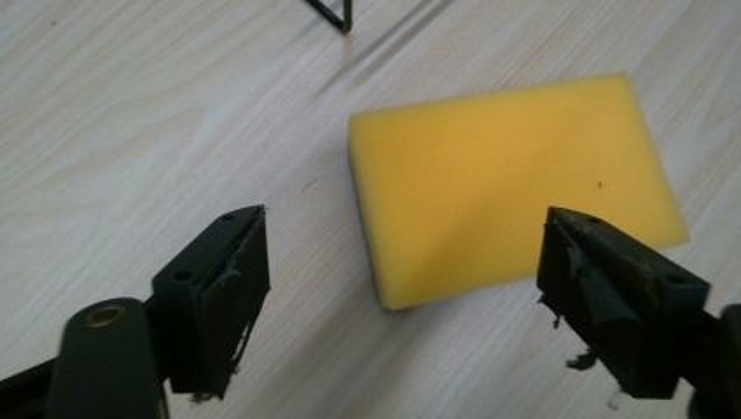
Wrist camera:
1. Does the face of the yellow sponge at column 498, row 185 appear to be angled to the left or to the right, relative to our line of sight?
To the right.
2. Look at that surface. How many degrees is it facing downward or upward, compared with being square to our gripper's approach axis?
28° upward.
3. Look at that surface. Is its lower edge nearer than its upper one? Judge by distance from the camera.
Yes.
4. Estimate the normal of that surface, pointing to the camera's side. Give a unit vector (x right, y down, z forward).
(0.09, -0.18, -0.98)
